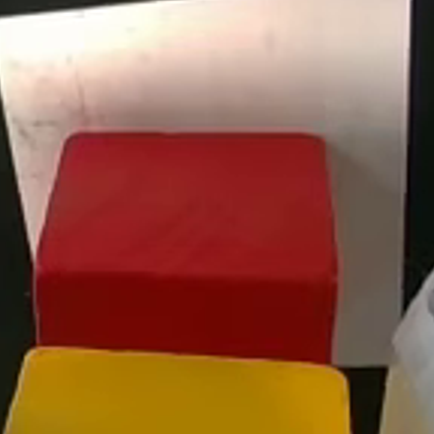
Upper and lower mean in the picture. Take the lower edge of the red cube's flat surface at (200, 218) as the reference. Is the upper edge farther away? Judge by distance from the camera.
yes

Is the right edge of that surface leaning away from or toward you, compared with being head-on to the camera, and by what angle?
0°

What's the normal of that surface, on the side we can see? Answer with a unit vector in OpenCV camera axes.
x=0.00, y=-0.83, z=-0.56

